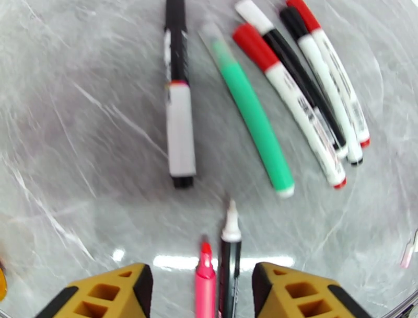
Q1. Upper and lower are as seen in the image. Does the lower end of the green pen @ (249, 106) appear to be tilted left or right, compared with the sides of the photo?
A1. right

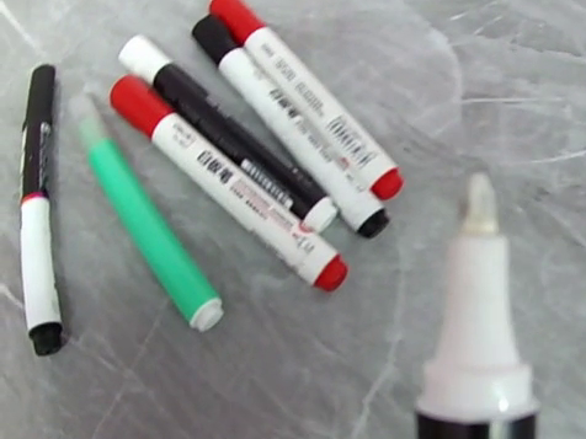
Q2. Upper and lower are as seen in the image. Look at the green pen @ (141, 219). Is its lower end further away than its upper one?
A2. no

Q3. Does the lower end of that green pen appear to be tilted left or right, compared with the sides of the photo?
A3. right

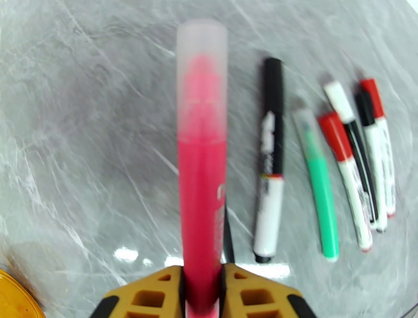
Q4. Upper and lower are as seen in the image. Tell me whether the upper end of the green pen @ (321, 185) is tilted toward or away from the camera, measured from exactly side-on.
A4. toward

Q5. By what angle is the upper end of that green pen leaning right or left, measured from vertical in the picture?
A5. left by 11 deg

